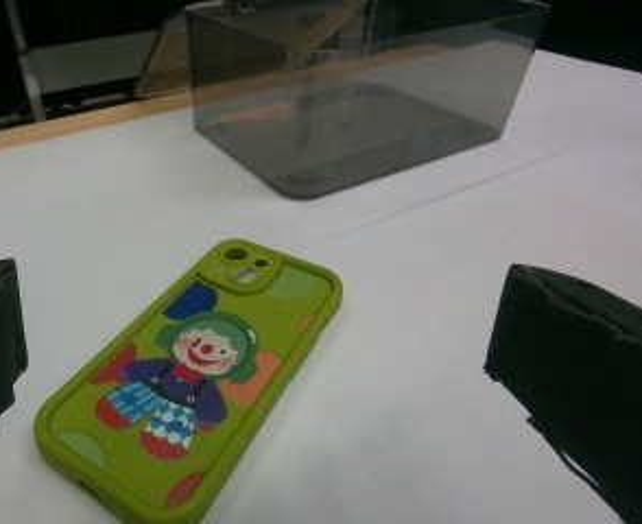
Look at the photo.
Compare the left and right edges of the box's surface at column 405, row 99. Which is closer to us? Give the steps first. Normal (right, down, forward): x=0.62, y=0.54, z=-0.57
Result: The left edge
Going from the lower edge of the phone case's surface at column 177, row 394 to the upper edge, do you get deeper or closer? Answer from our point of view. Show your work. Normal (right, down, forward): x=0.12, y=-0.78, z=-0.61
Result: Deeper
